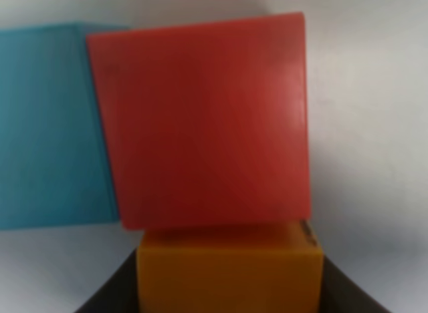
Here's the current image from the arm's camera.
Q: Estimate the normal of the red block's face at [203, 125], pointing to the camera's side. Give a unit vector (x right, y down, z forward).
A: (-0.06, 0.30, -0.95)
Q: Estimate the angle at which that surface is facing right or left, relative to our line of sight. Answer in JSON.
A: {"direction": "left", "degrees": 5}
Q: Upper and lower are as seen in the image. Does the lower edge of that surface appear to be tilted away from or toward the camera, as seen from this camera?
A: away
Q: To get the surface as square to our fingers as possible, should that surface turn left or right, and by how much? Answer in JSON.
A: {"turn": "right", "degrees": 3}
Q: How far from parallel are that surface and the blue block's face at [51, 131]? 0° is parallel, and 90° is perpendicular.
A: 3°
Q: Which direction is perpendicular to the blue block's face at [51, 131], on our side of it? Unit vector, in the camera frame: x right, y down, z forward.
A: (-0.05, 0.25, -0.97)
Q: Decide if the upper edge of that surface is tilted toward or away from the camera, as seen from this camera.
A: toward
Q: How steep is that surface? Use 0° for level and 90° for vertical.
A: 2°
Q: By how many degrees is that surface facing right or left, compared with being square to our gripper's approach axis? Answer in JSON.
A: {"direction": "left", "degrees": 3}
